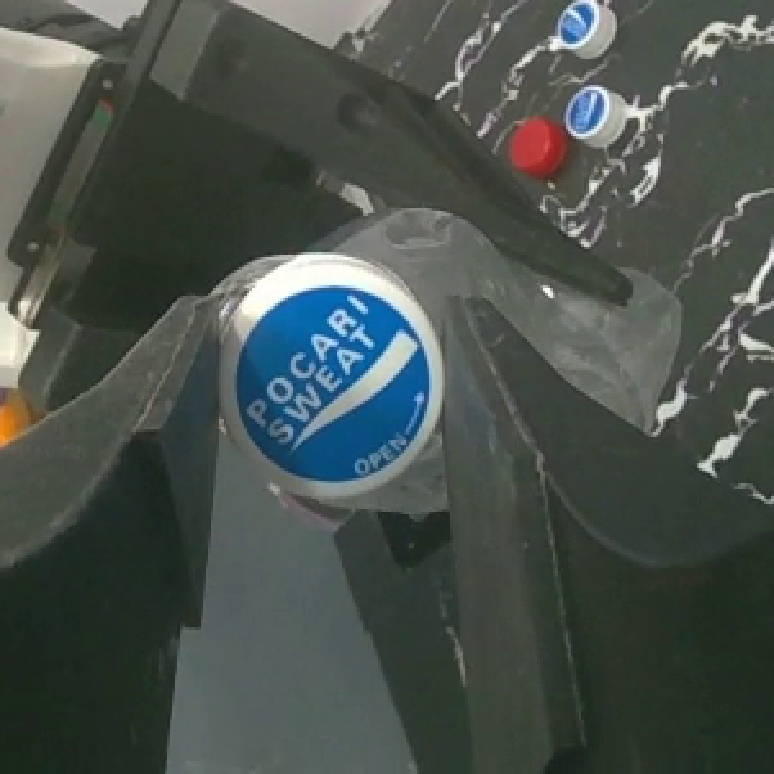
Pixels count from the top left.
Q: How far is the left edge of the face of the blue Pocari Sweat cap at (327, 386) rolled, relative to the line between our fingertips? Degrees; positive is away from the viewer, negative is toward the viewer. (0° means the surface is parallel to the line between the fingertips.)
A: 1
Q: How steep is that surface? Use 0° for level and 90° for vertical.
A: 57 deg
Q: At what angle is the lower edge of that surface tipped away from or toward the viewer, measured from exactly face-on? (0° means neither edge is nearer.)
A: 13 deg away
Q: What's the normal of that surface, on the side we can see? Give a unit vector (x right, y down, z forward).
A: (0.03, 0.23, -0.97)
